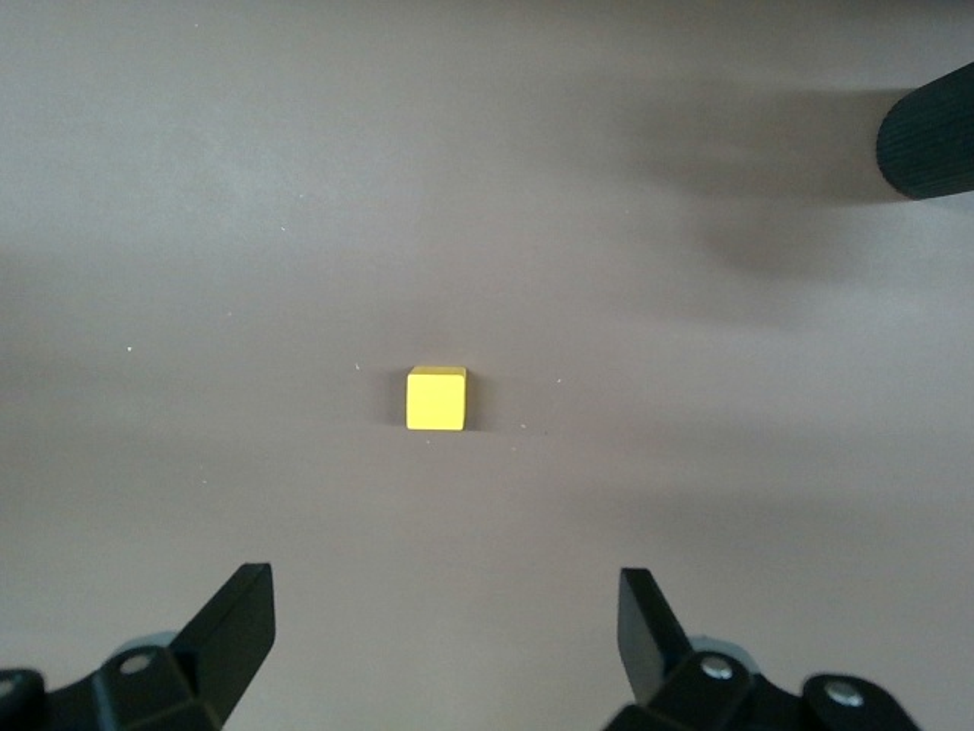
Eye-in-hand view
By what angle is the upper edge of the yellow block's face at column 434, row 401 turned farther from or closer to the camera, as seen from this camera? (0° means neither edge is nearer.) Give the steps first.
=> Normal (right, down, forward): (0.02, 0.08, -1.00)
Result: 8 deg closer.
